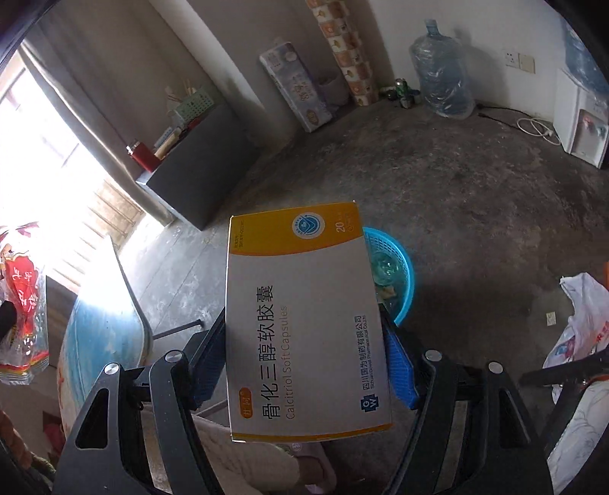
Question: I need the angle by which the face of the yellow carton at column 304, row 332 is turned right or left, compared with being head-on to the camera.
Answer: Left by 3°.

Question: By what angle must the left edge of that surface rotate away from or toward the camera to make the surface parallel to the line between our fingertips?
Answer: Turn it toward the camera by 4°.

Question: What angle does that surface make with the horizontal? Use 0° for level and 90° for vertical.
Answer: 23°.

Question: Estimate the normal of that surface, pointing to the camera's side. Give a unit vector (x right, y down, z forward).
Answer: [-0.05, -0.46, -0.89]

